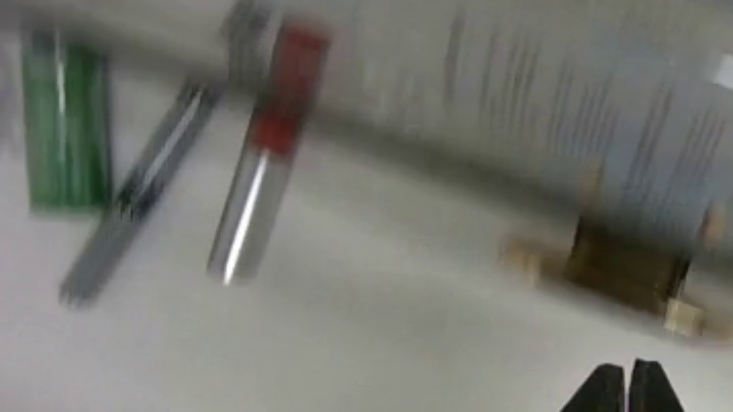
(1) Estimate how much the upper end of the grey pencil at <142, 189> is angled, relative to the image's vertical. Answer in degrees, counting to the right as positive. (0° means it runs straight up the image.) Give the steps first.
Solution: Ends: upper <209, 81>; lower <72, 304>
Result: 32
